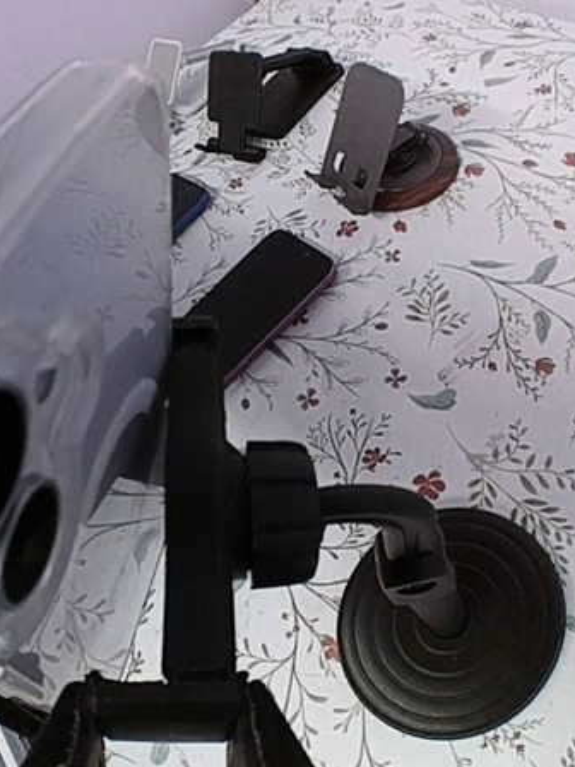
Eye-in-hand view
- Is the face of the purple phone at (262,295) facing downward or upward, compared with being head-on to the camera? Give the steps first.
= Normal (right, down, forward): (-0.37, -0.46, -0.81)
Result: up
